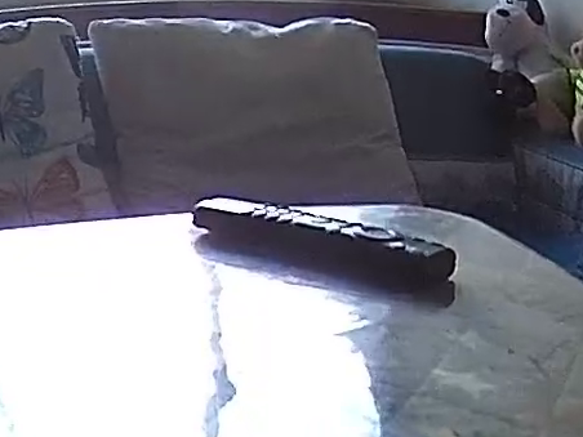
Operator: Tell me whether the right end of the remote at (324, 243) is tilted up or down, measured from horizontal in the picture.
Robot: Down
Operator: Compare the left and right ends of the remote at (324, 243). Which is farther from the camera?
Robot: The left end
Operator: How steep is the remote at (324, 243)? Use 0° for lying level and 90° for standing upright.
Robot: 1°
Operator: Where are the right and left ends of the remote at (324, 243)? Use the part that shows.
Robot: (454, 280) and (191, 213)
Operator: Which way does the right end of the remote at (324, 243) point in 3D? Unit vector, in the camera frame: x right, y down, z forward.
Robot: x=0.83, y=0.14, z=-0.54
